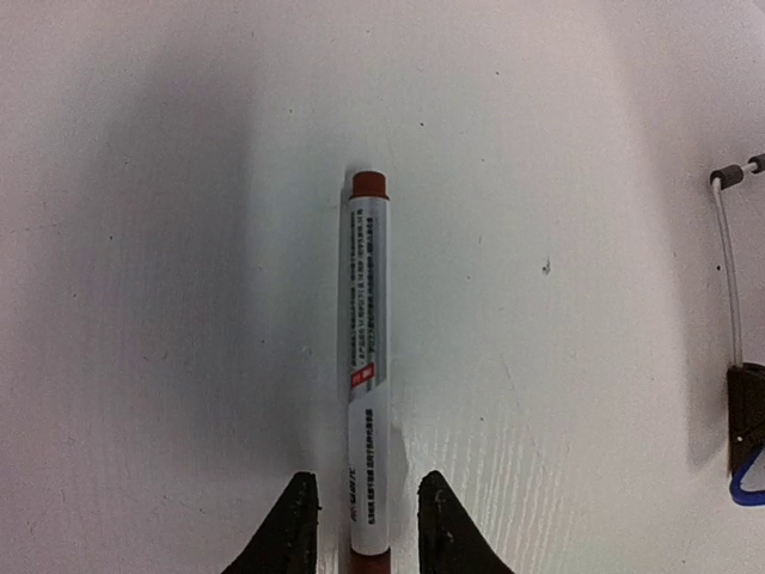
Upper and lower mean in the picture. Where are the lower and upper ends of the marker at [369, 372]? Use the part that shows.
[370, 573] and [368, 171]
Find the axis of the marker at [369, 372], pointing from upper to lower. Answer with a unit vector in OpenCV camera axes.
(0.01, 0.99, -0.11)
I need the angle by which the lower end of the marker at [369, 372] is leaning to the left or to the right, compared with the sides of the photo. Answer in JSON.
{"direction": "none", "degrees": 0}
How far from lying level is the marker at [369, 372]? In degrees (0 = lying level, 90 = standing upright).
2°.
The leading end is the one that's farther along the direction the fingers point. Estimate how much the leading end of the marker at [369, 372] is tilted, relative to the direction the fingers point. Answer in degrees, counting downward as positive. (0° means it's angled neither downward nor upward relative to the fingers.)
-57
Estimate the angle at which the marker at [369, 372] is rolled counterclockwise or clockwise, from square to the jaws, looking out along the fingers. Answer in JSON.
{"direction": "none", "degrees": 0}
